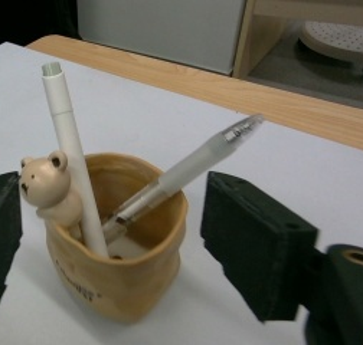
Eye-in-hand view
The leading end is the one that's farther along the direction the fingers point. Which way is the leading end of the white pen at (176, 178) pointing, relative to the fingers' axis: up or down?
down
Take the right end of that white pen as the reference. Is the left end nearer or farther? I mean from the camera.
farther
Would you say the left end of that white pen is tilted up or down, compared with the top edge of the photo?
down
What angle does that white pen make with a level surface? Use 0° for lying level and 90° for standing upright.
46 degrees
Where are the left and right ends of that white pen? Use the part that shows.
(100, 233) and (262, 116)
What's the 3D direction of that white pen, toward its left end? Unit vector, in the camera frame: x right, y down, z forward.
x=-0.74, y=0.56, z=0.38
